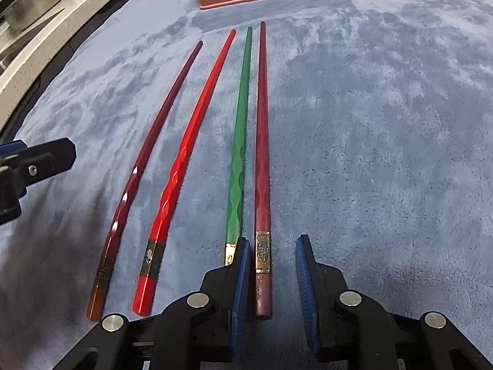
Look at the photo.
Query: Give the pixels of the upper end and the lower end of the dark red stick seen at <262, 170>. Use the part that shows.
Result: <262, 22> and <263, 319>
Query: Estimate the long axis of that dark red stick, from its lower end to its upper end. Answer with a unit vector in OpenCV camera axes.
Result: [0.03, -0.86, 0.51]
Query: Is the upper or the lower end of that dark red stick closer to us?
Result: Lower
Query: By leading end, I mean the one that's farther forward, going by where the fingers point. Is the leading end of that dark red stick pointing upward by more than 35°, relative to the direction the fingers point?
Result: Yes
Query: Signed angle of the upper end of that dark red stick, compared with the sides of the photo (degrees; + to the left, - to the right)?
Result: 0
